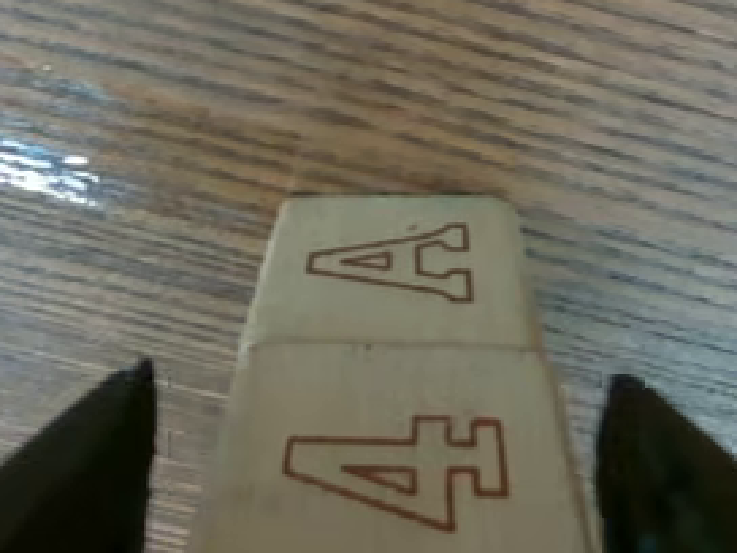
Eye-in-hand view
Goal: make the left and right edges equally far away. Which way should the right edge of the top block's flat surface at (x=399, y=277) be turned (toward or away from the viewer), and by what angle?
turn it toward the viewer by 3 degrees

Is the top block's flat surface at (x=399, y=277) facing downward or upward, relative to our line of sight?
upward

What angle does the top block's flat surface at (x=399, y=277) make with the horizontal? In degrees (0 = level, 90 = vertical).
89 degrees

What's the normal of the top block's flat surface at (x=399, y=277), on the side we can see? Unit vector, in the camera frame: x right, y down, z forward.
[0.01, -0.84, -0.55]

